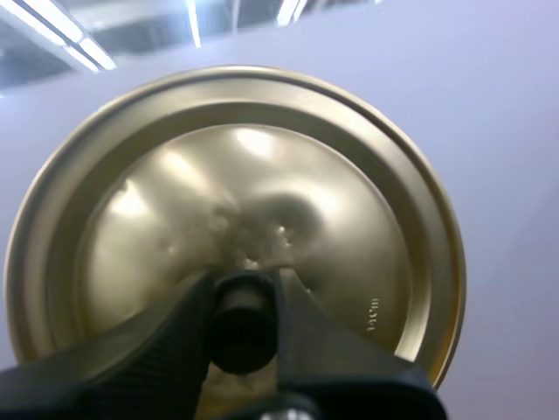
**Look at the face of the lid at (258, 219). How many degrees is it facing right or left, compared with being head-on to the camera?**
3° left

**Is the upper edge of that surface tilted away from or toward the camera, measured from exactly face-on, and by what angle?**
3° toward

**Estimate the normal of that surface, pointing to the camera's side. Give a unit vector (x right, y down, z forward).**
x=0.01, y=0.02, z=-1.00

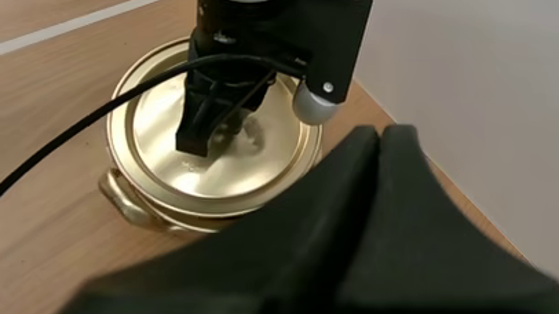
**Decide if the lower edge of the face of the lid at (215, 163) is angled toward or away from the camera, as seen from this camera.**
toward

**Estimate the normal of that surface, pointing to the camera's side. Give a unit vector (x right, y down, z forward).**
x=0.30, y=-0.46, z=-0.84

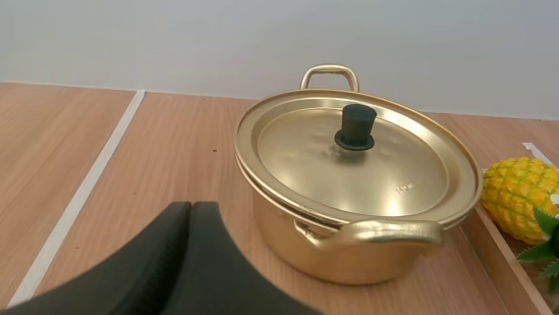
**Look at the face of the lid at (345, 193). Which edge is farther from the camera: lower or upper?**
upper

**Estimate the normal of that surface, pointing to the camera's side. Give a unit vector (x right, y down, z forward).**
x=0.11, y=-0.83, z=-0.55

